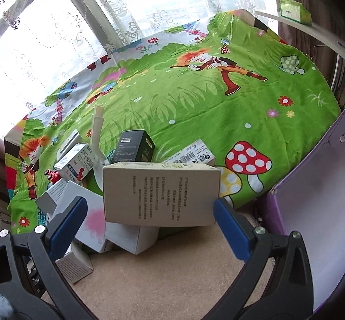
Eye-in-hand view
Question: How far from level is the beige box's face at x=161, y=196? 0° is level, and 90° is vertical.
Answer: 38 degrees.

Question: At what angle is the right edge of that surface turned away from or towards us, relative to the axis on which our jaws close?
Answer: Towards by 5 degrees.

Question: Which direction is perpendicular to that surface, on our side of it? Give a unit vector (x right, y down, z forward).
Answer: (0.06, 0.04, -1.00)

